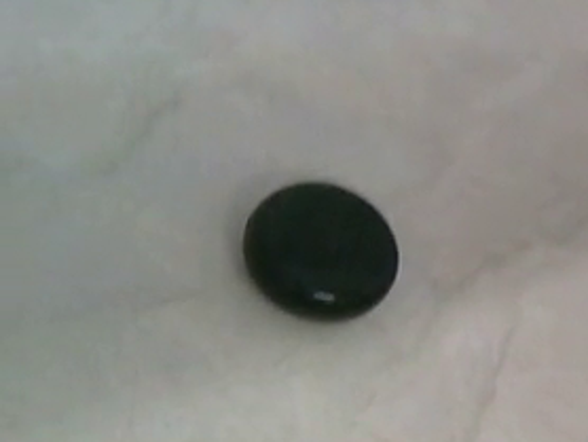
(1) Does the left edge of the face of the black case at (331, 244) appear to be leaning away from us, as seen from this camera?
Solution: no
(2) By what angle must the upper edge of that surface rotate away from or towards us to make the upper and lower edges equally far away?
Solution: turn it 27° towards us
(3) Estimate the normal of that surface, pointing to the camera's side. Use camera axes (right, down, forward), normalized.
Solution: (0.31, -0.45, -0.84)
